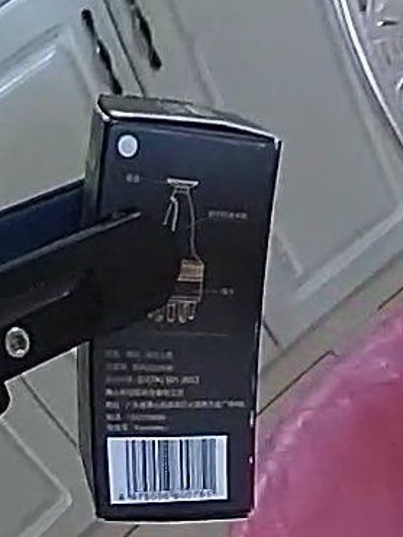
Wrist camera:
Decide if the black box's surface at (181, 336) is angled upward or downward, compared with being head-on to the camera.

down

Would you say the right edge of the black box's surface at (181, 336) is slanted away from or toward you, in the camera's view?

away

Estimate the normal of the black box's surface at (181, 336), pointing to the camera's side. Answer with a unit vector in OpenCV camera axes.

x=0.22, y=0.24, z=-0.95

